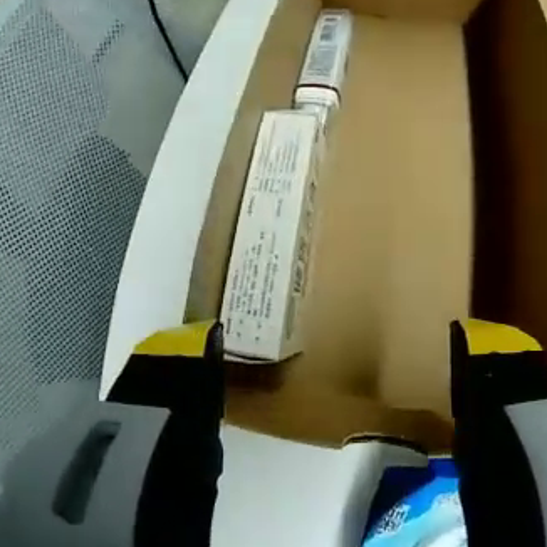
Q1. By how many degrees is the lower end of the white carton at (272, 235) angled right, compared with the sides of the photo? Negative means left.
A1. -9

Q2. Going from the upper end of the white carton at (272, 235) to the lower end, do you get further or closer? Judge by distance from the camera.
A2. Closer.

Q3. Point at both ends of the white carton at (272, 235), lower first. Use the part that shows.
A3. (255, 360) and (295, 110)

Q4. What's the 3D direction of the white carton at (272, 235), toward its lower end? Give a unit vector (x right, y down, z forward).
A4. [-0.15, 0.98, -0.10]

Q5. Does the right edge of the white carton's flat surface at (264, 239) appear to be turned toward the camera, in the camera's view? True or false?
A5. True.

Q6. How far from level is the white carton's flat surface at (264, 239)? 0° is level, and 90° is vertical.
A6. 3°.

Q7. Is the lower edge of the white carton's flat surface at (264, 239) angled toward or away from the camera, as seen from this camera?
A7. Toward.

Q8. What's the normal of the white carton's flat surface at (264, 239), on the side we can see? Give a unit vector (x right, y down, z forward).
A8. [-0.20, -0.14, -0.97]

